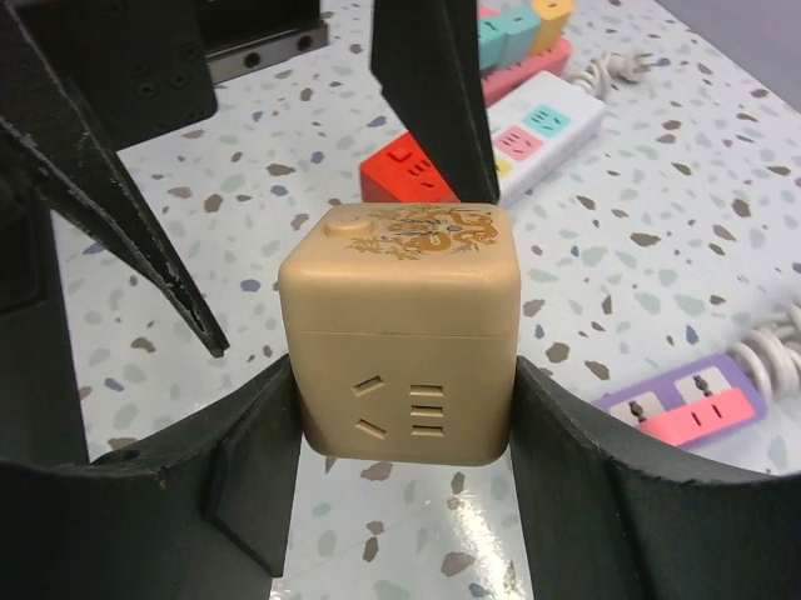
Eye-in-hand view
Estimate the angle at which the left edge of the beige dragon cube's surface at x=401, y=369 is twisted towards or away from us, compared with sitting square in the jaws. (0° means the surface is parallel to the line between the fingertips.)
6 degrees away.

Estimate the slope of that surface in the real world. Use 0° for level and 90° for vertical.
58 degrees.

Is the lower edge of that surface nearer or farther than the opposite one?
Farther.

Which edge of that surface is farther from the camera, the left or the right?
Left.

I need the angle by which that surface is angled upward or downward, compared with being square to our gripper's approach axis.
22 degrees up.

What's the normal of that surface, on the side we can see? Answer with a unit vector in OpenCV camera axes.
(-0.13, 0.45, -0.88)

